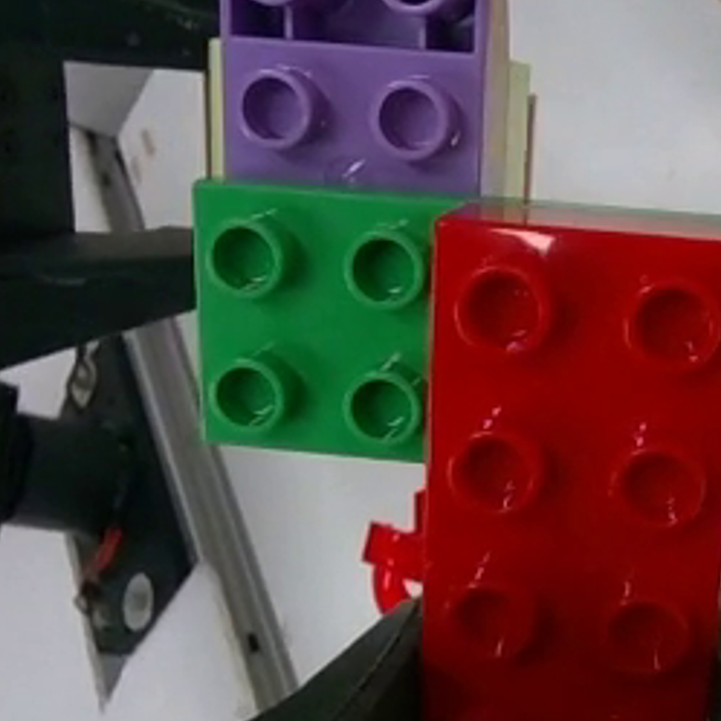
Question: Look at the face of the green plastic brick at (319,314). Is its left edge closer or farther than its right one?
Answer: Farther.

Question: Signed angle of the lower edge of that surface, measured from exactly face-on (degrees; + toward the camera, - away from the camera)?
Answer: -8

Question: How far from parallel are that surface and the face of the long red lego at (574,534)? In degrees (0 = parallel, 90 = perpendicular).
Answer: 2°.

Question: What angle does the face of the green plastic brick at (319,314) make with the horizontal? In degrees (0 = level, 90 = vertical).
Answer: 45°.

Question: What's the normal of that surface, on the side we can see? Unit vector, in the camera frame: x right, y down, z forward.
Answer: (-0.28, 0.17, -0.95)

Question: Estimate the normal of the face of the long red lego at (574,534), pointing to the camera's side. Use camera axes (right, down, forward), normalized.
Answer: (-0.24, 0.17, -0.96)

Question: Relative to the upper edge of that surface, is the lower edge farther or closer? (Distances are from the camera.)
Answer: Farther.

